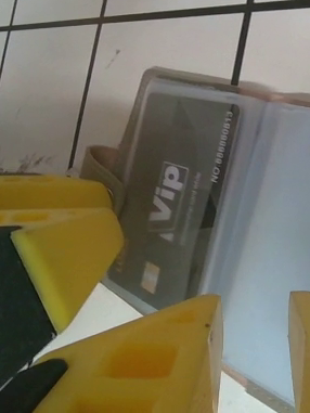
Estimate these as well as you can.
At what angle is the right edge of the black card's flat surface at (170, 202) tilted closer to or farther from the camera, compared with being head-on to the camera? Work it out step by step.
Normal (right, down, forward): x=-0.72, y=-0.06, z=-0.70
Result: Closer by 44 deg
